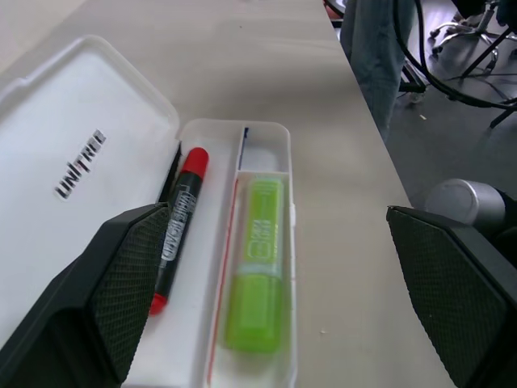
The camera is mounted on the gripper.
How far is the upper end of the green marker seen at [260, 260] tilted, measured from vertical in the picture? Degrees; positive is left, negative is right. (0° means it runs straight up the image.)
-5
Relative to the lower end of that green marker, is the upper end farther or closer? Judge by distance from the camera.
farther
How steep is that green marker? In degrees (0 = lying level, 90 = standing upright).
0°
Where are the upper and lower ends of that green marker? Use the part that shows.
[267, 177] and [252, 351]
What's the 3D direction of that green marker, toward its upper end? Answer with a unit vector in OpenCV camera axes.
[0.08, -0.73, 0.68]
